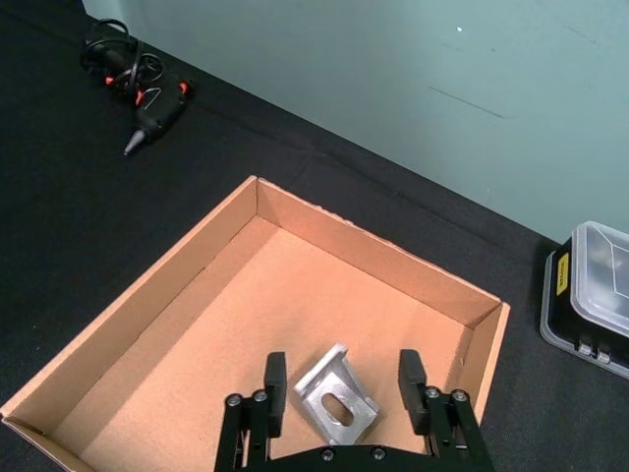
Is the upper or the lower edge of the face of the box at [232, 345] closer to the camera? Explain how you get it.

Normal (right, down, forward): (0.14, -0.62, -0.77)
Result: Lower

